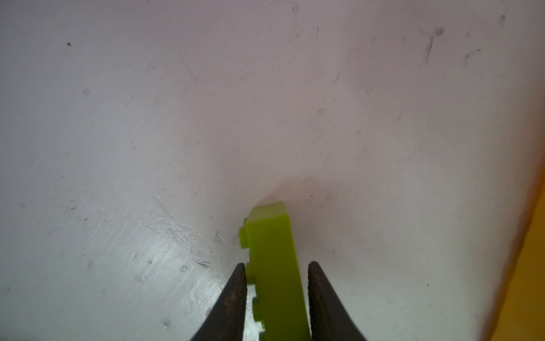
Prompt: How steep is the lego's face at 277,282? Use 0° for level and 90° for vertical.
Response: 8 degrees

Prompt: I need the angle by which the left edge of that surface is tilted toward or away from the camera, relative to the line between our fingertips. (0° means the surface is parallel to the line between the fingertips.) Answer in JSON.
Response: {"direction": "toward", "degrees": 1}

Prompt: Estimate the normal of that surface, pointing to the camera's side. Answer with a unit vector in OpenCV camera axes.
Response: x=0.02, y=-0.12, z=-0.99

